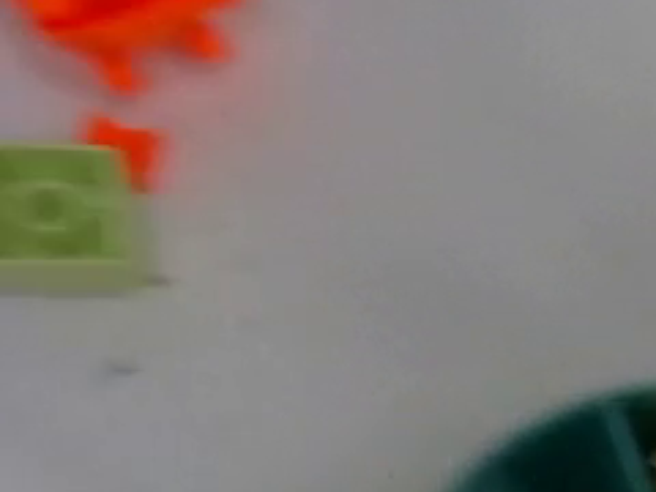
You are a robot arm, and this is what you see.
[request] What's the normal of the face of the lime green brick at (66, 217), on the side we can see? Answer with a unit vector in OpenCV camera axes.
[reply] x=-0.13, y=-0.33, z=-0.93
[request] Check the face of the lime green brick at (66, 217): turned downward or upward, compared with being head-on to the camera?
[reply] upward
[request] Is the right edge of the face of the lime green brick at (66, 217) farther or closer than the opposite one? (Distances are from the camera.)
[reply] closer
